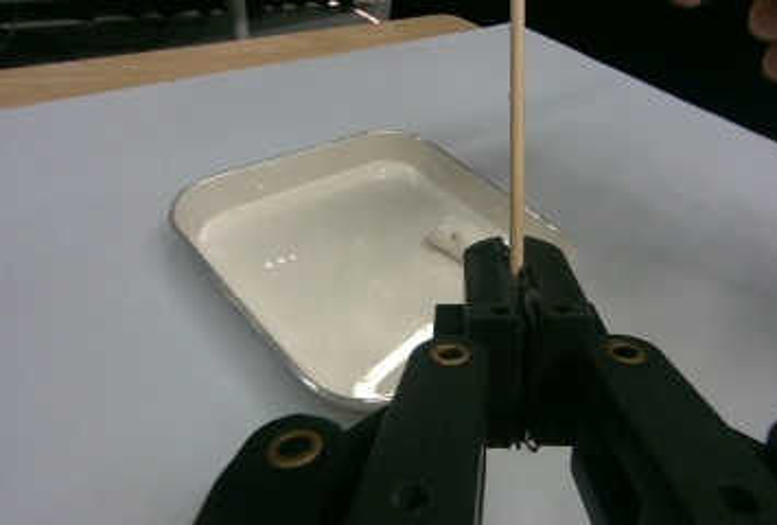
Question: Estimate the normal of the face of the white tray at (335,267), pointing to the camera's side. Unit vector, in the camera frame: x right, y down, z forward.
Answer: (0.08, -0.71, -0.70)

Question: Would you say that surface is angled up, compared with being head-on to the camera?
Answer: yes

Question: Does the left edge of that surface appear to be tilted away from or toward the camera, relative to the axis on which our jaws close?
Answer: toward the camera

